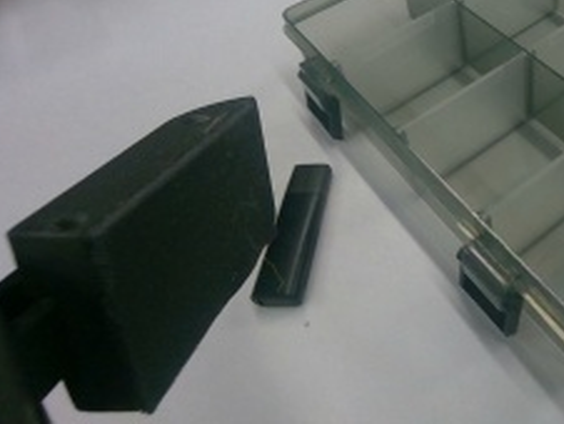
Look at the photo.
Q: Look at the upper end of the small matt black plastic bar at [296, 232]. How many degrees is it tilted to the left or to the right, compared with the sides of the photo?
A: 15° to the right.
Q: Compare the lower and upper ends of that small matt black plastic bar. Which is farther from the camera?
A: The upper end.
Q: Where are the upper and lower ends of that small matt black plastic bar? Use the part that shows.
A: [315, 162] and [276, 307]
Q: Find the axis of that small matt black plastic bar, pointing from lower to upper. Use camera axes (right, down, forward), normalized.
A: (0.22, -0.85, 0.49)
